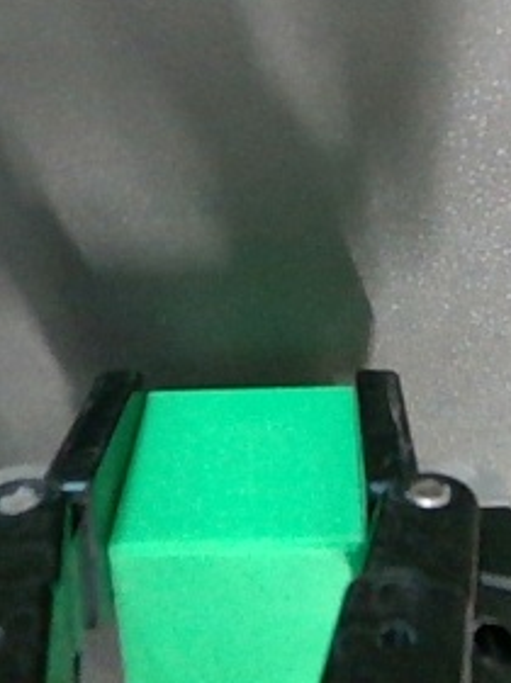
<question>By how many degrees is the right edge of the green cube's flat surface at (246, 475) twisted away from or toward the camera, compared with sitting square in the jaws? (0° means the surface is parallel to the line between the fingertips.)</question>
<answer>1° toward the camera</answer>
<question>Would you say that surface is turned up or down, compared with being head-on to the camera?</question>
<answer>up</answer>
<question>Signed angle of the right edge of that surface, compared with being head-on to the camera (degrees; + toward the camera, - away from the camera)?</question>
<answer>6</answer>
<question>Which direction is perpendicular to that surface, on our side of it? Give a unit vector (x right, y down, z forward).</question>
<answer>x=-0.06, y=-0.80, z=-0.60</answer>
